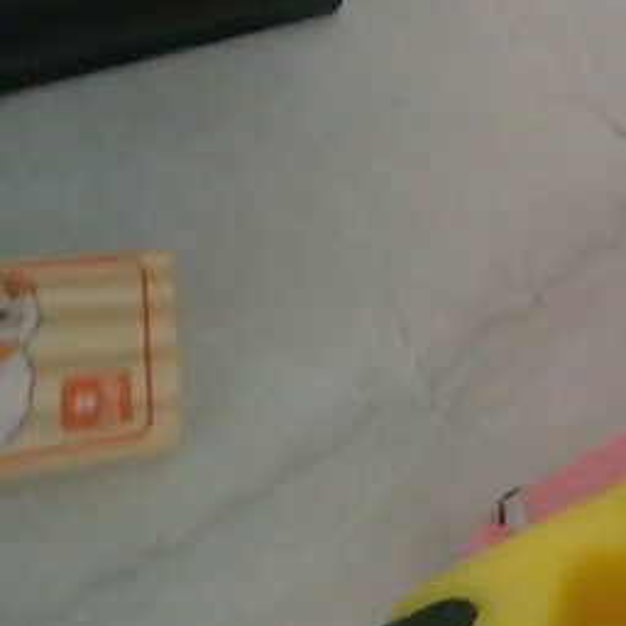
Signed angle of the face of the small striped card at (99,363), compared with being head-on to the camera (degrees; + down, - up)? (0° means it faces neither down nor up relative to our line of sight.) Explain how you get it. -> Normal (right, down, forward): (0.13, -0.23, -0.96)
Result: -11
